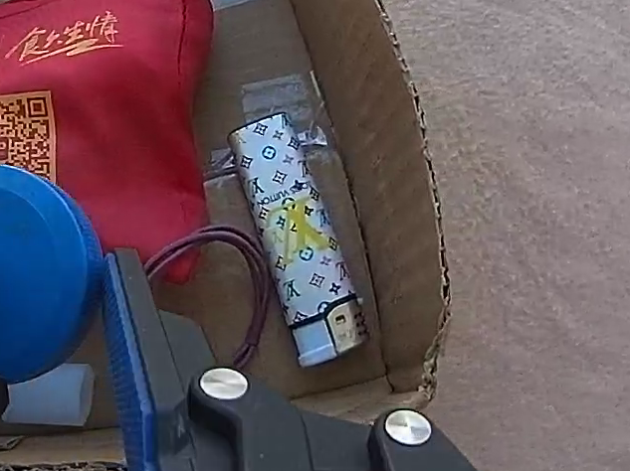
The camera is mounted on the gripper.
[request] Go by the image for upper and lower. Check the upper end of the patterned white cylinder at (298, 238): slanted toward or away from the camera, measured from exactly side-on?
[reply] Away
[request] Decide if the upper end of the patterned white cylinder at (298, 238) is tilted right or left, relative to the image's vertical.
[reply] Left
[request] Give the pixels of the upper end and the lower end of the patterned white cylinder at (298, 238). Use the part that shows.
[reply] (254, 119) and (336, 359)
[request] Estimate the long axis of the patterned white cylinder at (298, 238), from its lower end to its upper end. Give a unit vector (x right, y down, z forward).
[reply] x=-0.35, y=-0.92, z=0.16
